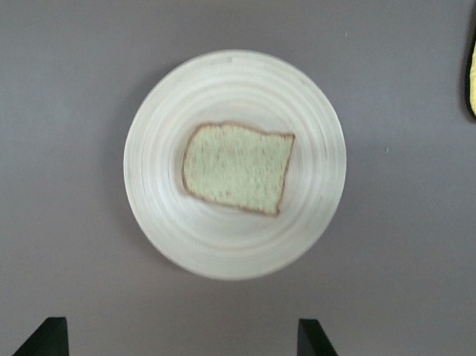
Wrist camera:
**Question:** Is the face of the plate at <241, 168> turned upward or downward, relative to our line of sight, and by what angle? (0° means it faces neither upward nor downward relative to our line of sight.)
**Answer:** Downward by 7 degrees

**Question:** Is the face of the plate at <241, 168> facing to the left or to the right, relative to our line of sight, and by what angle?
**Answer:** To the right by 14 degrees

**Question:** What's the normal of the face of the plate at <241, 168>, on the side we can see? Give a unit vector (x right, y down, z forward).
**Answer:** (0.23, 0.15, -0.96)

